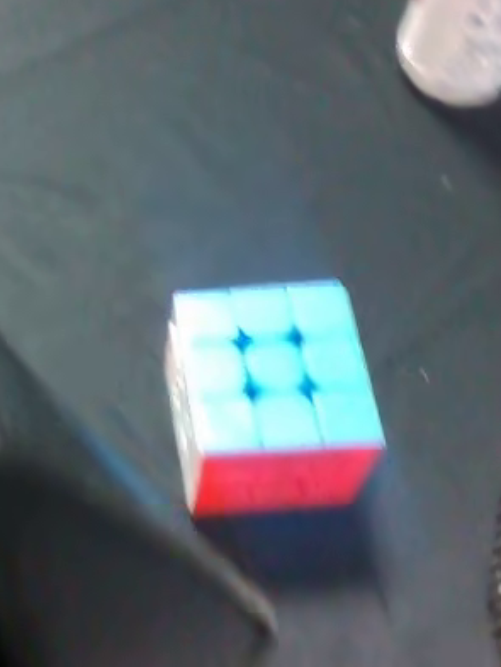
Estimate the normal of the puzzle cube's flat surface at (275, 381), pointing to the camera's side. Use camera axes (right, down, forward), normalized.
x=0.14, y=-0.42, z=-0.90
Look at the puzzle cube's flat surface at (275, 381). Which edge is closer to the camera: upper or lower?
Lower.
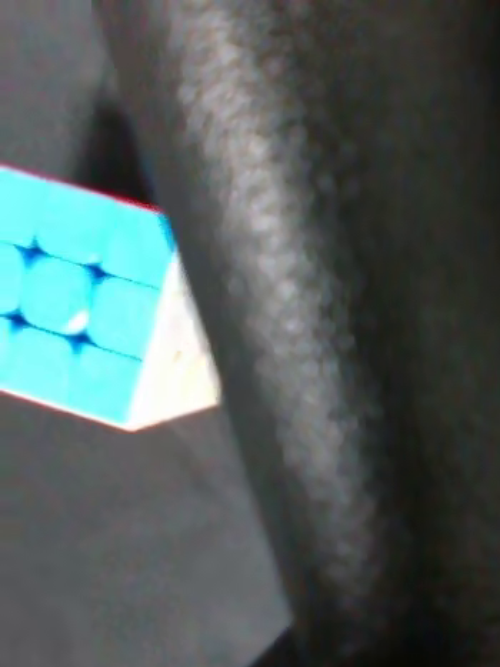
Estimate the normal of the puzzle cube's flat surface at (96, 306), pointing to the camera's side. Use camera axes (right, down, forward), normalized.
x=-0.34, y=0.06, z=-0.94
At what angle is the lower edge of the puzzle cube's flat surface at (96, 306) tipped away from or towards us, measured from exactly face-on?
Away by 2°.
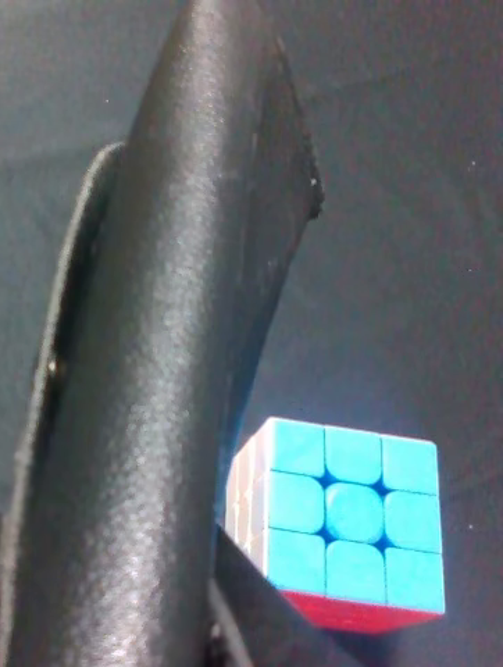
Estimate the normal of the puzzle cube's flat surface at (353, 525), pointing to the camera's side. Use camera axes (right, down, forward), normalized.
x=0.28, y=-0.40, z=-0.88
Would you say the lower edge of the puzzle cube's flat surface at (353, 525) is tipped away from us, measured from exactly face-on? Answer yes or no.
No.
